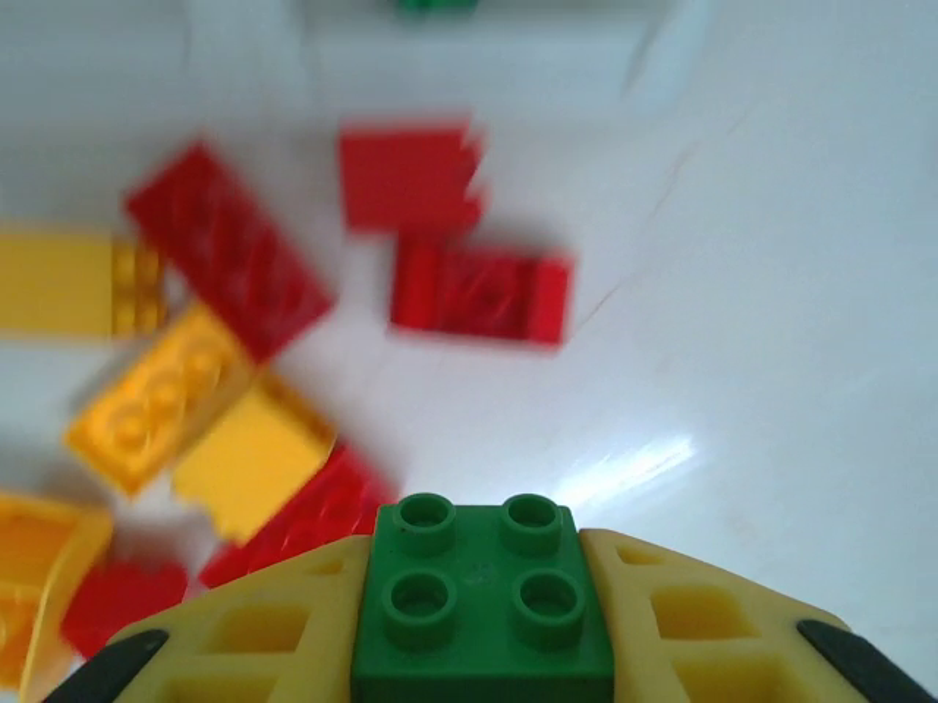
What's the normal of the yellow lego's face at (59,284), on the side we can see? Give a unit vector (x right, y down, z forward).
[0.13, 0.14, -0.98]
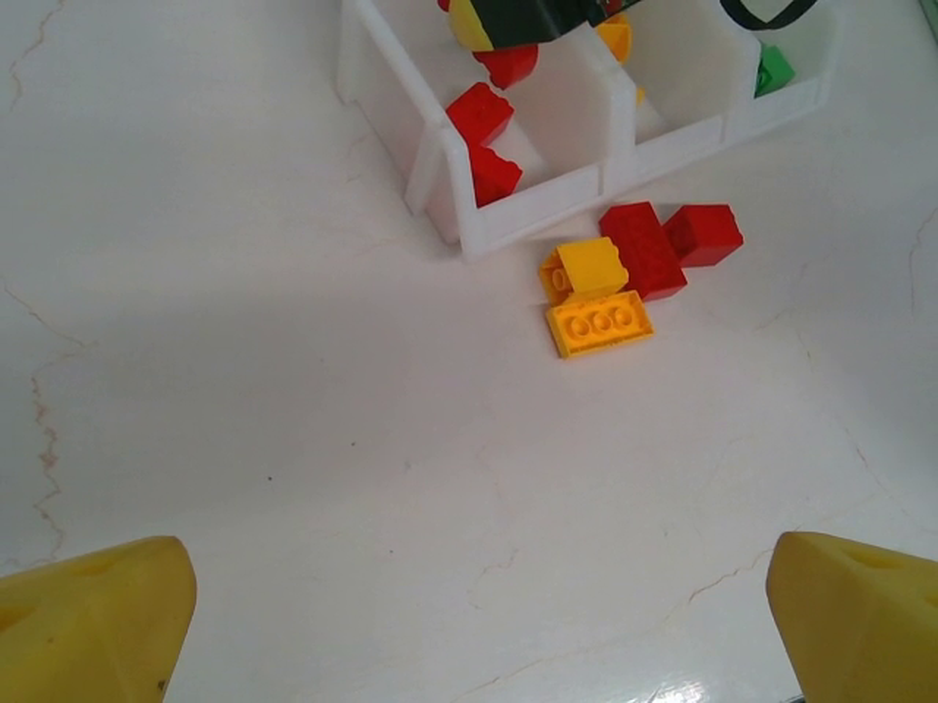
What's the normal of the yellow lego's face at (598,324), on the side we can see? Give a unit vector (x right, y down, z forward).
[0.28, -0.29, -0.91]
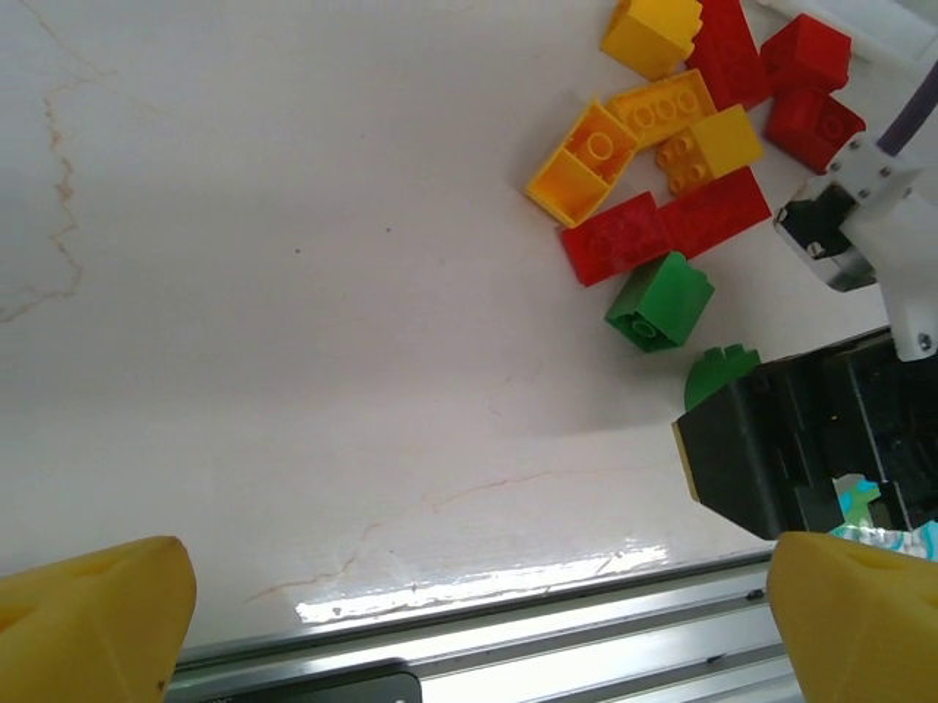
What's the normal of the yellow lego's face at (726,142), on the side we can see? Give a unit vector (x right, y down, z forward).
[0.27, -0.09, -0.96]
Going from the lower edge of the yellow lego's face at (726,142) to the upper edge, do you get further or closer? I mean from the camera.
further
